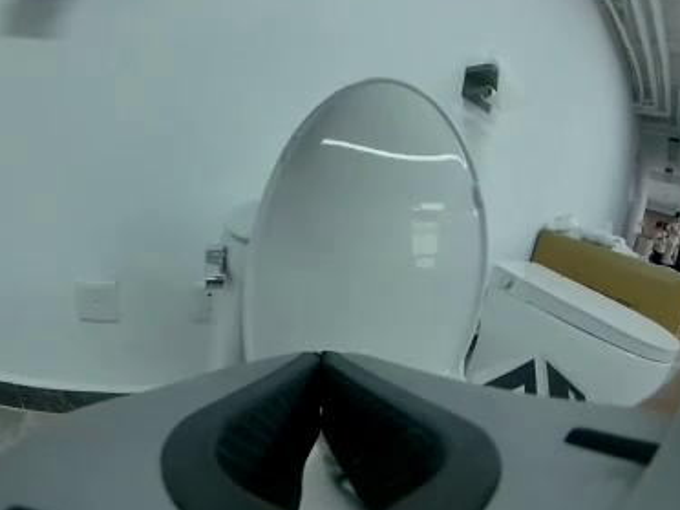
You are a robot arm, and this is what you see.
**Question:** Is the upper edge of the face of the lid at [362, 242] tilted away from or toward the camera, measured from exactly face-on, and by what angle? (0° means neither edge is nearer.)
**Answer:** 6° toward

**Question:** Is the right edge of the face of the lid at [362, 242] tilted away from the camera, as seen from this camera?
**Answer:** Yes

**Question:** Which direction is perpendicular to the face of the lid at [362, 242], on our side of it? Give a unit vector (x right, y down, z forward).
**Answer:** x=0.46, y=0.14, z=-0.87

